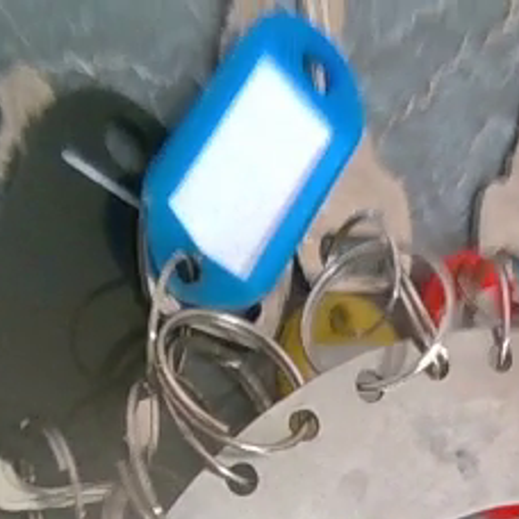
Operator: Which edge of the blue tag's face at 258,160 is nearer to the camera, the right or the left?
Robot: Left
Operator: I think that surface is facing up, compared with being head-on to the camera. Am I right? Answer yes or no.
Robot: Yes
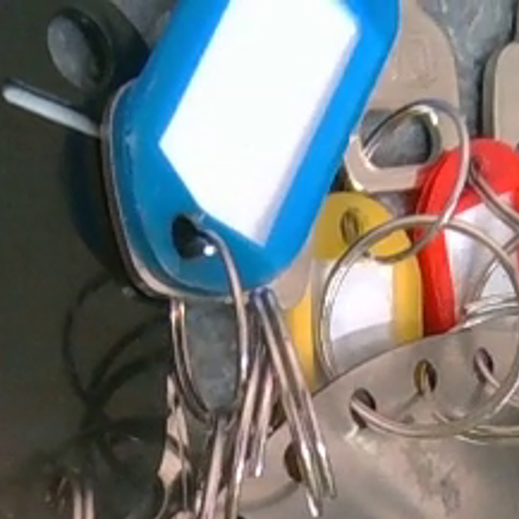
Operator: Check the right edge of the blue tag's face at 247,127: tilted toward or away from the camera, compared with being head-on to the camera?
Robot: Away
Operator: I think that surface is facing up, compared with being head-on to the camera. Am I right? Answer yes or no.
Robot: Yes
